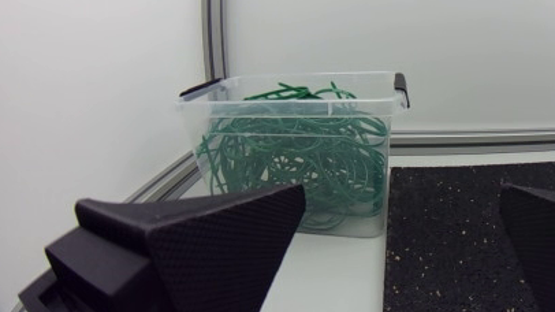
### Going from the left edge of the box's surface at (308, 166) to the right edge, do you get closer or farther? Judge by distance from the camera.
Closer.

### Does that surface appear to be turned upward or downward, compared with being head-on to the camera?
Down.

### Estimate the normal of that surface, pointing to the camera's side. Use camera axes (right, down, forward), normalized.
[-0.34, 0.50, -0.80]

